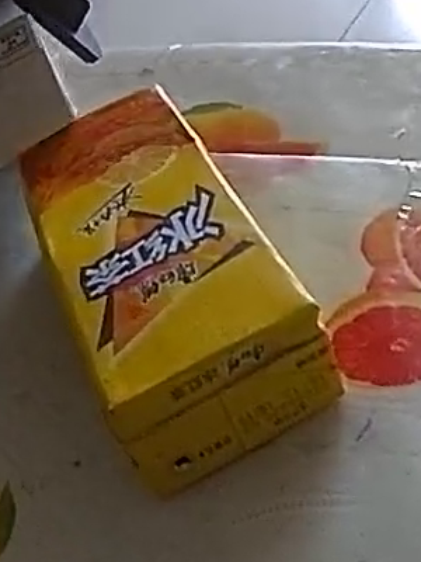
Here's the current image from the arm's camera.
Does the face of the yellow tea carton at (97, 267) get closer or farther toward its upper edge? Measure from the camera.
Farther.
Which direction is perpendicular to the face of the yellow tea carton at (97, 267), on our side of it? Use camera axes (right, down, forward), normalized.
[-0.28, -0.72, -0.63]
